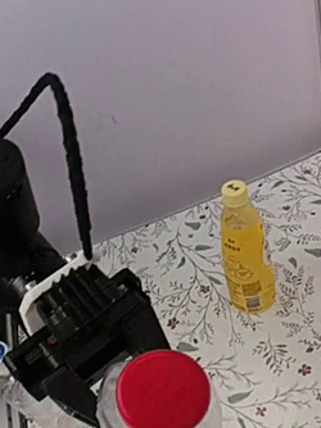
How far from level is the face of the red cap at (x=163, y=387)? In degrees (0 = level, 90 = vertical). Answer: 27 degrees
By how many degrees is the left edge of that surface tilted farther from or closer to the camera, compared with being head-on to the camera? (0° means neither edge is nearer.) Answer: closer to the camera by 6 degrees
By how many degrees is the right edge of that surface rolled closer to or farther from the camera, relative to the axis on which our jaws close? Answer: farther from the camera by 8 degrees
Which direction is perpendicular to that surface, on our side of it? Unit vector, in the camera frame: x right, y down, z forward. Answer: [0.10, -0.48, -0.87]
